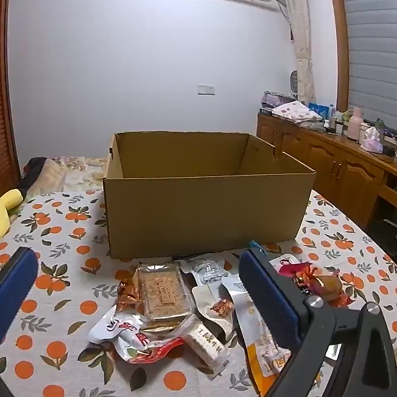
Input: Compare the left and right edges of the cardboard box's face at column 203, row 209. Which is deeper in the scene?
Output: right
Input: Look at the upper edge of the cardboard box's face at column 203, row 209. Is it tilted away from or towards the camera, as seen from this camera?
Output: towards
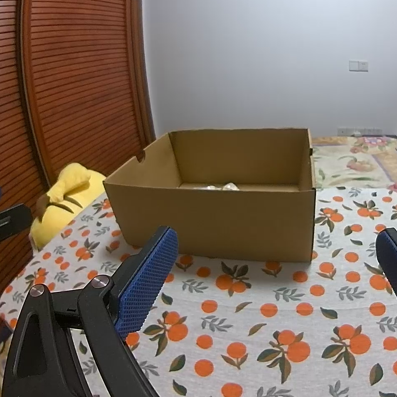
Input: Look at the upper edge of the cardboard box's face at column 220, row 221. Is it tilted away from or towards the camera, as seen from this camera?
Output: towards
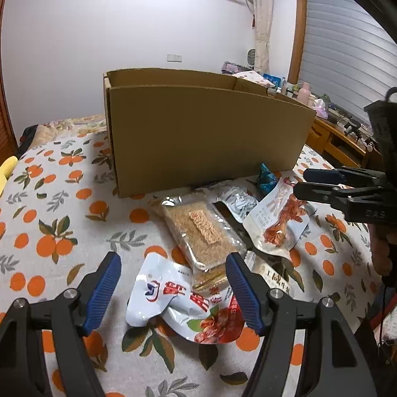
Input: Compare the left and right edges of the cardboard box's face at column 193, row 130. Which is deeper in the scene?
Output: right
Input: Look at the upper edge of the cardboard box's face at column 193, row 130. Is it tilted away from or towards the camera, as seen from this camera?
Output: towards
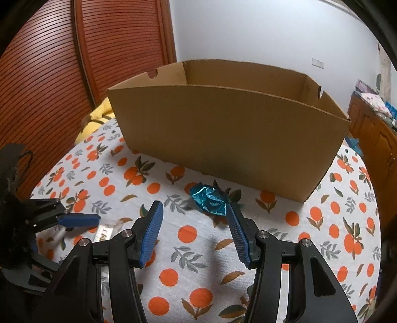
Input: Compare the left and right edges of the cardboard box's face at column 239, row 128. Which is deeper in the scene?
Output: left
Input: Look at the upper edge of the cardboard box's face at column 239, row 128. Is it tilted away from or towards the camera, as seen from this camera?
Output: towards
